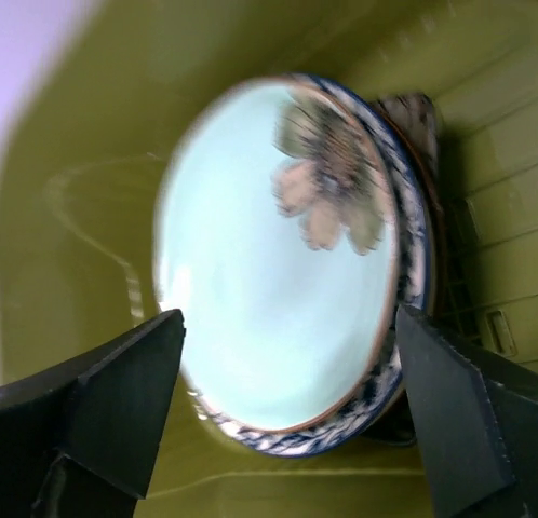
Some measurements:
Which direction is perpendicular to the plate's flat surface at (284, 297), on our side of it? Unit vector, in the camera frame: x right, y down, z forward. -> x=-0.68, y=-0.08, z=-0.73
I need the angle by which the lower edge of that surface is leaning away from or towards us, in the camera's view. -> 1° towards us
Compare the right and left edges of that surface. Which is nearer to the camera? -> the right edge
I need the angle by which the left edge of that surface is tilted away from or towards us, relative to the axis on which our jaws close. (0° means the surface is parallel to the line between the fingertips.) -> 37° away from us
